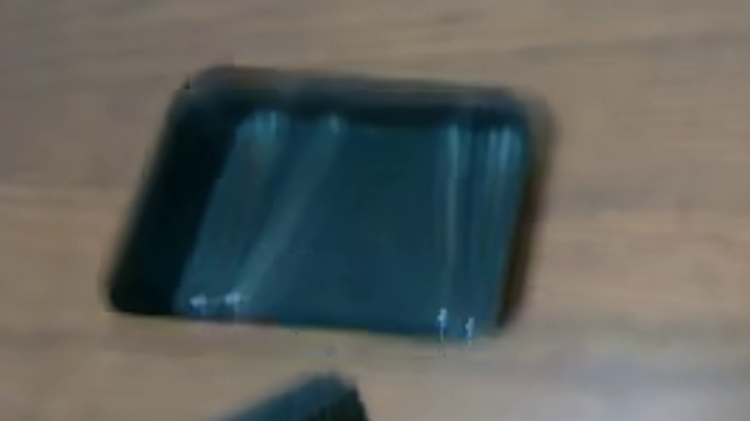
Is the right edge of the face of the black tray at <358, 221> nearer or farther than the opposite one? nearer
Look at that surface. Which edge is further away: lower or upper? the upper edge
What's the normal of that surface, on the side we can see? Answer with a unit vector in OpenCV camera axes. x=-0.35, y=-0.35, z=-0.87
